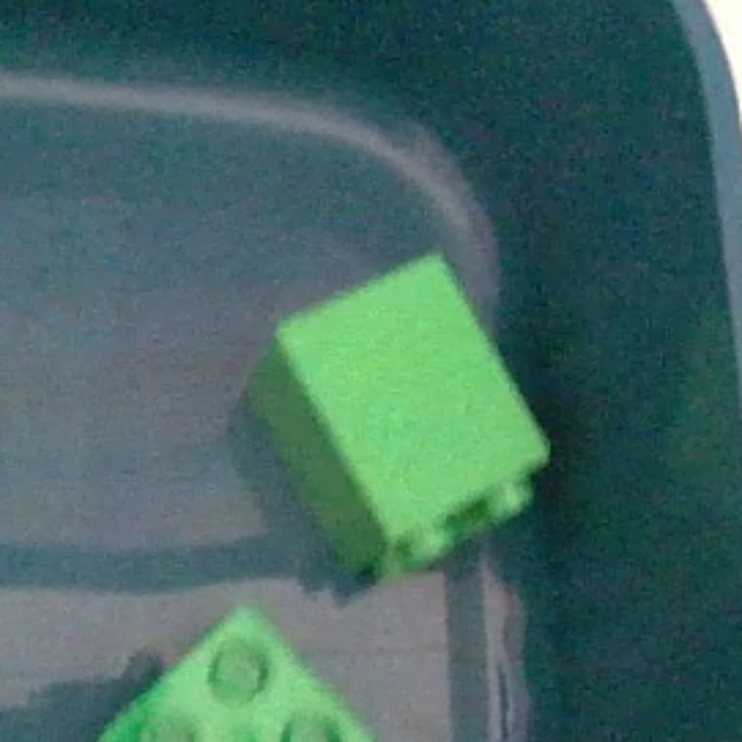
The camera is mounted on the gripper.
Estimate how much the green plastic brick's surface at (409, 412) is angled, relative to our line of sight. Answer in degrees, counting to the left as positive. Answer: -18
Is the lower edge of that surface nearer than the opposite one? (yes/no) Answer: yes
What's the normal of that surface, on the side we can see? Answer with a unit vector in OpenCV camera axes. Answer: [0.26, -0.33, -0.91]
